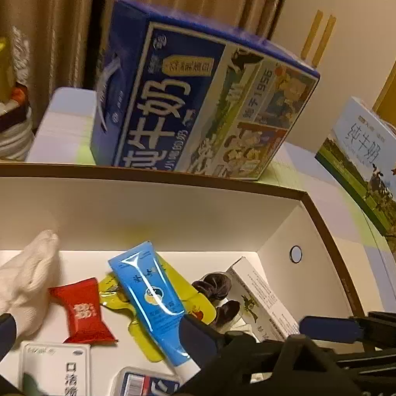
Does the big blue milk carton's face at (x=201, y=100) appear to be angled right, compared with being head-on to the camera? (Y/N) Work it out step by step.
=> Normal (right, down, forward): x=0.42, y=0.74, z=-0.52
Result: Y
